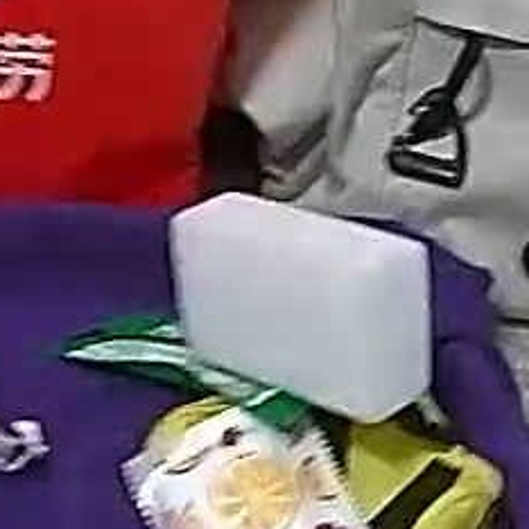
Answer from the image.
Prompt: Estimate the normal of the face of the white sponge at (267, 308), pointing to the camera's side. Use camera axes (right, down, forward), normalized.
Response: [-0.61, 0.19, -0.77]

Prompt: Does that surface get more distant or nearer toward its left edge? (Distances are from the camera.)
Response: more distant

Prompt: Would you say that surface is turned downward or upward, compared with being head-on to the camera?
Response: downward

